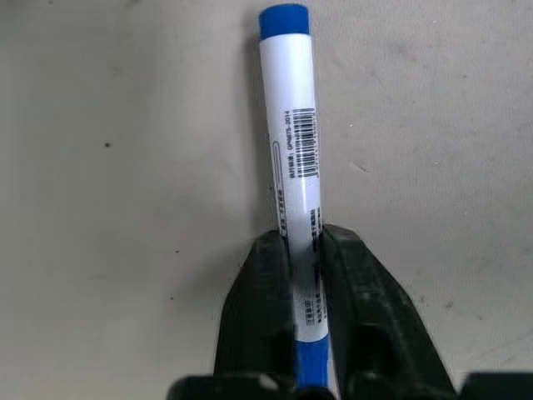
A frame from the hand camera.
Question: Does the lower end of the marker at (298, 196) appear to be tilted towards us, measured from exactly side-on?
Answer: No

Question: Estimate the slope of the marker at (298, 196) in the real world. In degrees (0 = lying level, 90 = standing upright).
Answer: 3 degrees

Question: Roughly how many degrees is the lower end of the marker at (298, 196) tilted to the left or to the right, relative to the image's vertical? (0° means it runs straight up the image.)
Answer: Right by 5 degrees

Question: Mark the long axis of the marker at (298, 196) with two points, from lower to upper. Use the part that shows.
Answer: (316, 386) and (280, 4)

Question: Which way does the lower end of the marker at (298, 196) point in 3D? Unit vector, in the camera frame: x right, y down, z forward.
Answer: (0.11, 0.97, 0.22)

